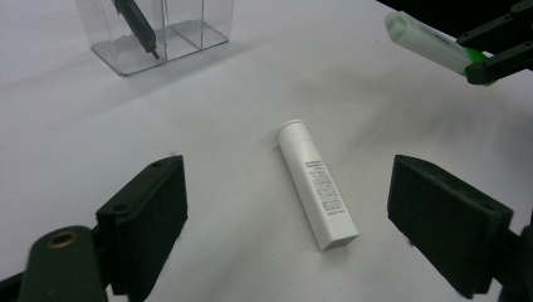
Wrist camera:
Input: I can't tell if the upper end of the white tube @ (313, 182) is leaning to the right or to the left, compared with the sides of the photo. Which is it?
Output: to the left
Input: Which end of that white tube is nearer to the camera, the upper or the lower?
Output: the lower end
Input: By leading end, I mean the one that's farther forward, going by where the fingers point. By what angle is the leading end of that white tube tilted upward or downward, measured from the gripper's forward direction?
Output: 39° upward
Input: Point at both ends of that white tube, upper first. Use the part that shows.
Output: (287, 122) and (341, 246)
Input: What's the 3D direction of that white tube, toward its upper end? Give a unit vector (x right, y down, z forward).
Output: x=-0.28, y=-0.80, z=0.53
